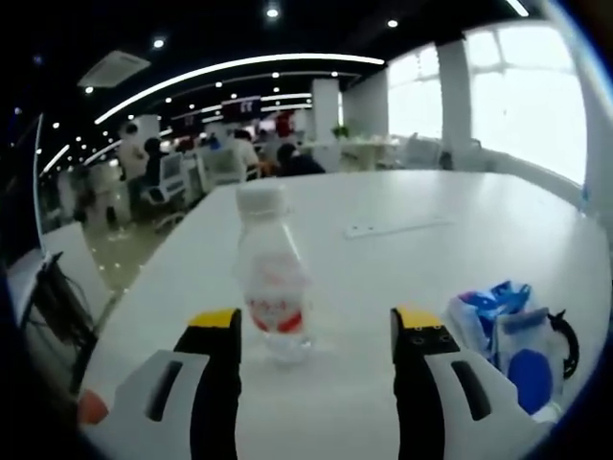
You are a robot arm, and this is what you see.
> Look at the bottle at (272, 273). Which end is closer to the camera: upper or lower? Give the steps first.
Ends: upper (258, 180); lower (293, 363)
Axis, lower to upper (right, down, forward): [-0.09, -0.95, -0.29]
Result: the upper end
